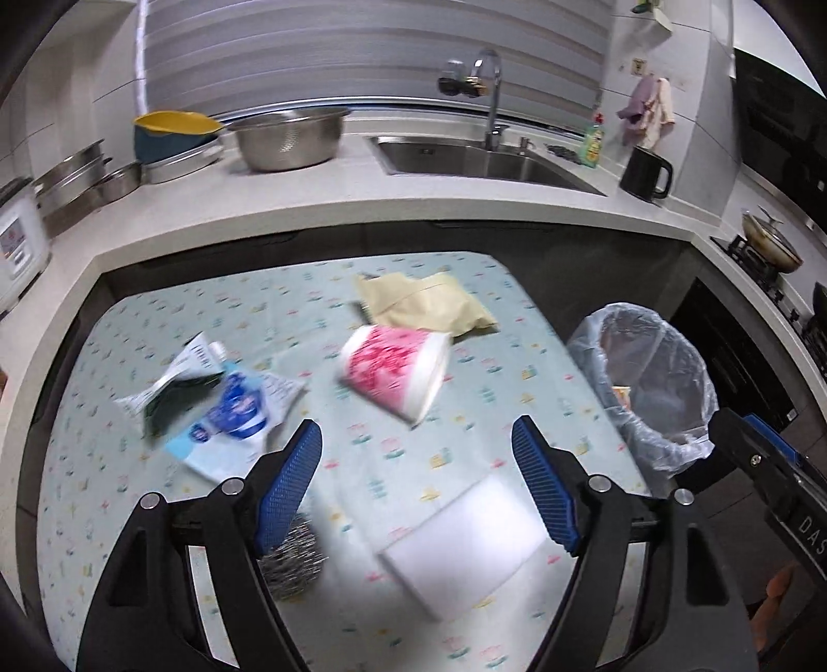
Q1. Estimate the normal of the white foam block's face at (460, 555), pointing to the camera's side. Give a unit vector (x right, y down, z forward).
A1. (0.05, -0.62, -0.78)

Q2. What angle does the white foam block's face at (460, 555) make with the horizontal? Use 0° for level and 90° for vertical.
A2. 6°

